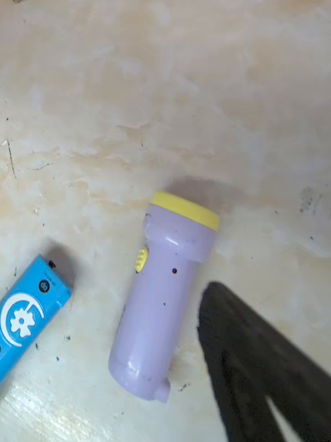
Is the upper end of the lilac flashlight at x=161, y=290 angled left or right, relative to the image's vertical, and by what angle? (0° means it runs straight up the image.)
16° right.
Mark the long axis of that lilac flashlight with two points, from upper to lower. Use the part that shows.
x=186, y=200 and x=132, y=393
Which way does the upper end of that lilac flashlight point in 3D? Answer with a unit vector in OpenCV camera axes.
[0.33, -0.95, -0.01]
